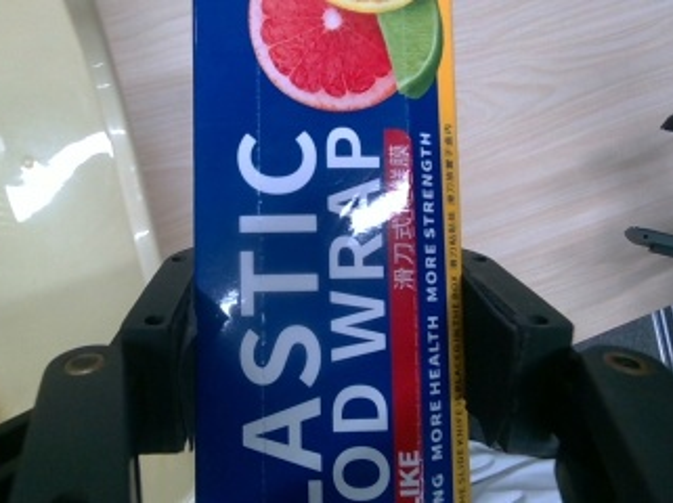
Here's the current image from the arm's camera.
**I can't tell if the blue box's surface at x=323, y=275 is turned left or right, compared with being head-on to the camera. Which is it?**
Right

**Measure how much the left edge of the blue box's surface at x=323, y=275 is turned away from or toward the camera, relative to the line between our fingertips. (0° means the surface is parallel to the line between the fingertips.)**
3° toward

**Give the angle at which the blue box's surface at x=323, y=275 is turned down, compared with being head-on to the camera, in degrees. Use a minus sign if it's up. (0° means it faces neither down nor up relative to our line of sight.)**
-1

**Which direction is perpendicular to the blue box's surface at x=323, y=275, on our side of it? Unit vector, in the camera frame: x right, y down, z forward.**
(0.17, -0.07, -0.98)

